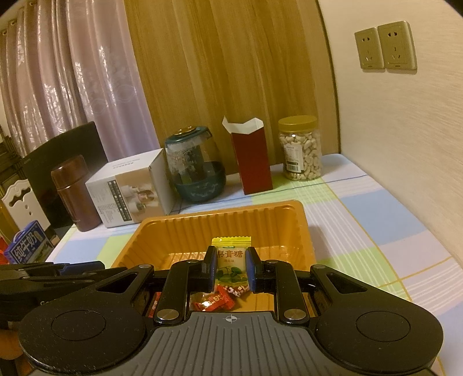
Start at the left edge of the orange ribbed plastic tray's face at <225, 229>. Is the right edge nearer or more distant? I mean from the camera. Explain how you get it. Normal (right, down, forward): (-0.19, 0.23, -0.96)
Result: nearer
